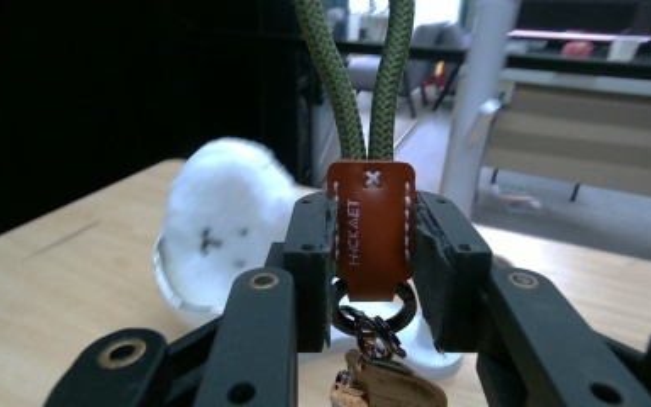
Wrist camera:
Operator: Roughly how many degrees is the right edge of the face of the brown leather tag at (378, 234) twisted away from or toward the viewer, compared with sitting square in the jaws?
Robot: 1 deg toward
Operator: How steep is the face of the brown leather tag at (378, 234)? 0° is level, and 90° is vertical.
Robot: 65 deg
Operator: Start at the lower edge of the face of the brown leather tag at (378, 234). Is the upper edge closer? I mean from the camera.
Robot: yes
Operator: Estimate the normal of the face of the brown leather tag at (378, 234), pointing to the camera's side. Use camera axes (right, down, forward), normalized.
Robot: [-0.06, 0.08, -1.00]
